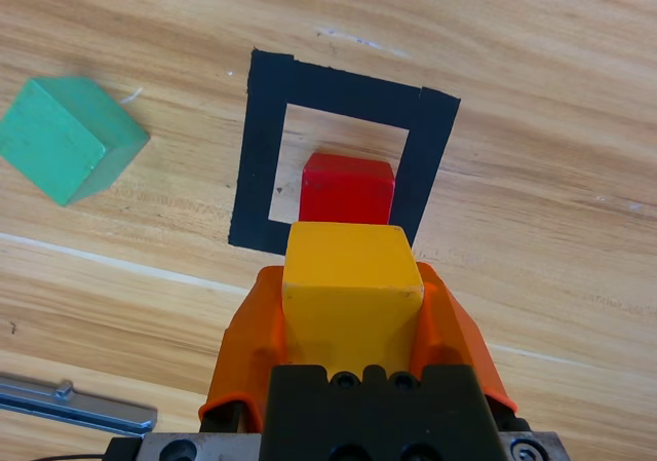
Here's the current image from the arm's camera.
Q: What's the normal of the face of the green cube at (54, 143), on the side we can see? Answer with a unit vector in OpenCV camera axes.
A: [-0.06, 0.33, -0.94]
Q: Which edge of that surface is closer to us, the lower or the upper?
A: Upper.
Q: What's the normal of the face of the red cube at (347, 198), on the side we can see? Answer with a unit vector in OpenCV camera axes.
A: [-0.04, 0.40, -0.92]
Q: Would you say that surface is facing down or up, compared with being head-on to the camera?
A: Down.
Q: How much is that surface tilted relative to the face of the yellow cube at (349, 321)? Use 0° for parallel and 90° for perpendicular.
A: 3 degrees.
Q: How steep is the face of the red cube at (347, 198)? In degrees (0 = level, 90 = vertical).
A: 4 degrees.
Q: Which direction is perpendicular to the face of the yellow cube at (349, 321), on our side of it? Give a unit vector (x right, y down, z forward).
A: [0.00, 0.42, -0.91]
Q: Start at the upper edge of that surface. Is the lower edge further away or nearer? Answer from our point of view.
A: Further away.
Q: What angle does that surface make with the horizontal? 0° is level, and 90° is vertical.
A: 6 degrees.
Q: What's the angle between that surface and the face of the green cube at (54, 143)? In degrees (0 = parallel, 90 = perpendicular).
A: 6 degrees.
